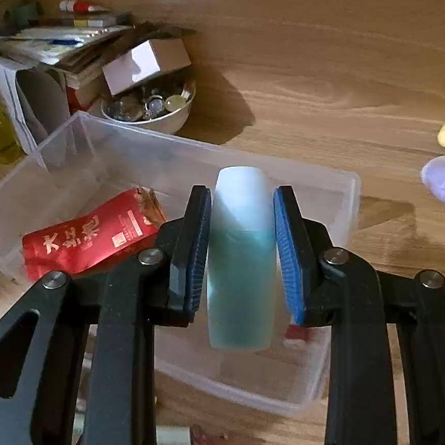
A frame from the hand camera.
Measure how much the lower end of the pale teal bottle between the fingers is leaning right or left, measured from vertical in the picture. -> Left by 2 degrees.
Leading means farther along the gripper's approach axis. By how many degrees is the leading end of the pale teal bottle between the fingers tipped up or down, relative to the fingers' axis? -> Up by 45 degrees.
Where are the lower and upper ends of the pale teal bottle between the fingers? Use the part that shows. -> 236,350 and 244,166
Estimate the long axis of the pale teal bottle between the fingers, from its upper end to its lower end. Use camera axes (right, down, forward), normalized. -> x=-0.06, y=0.98, z=-0.19
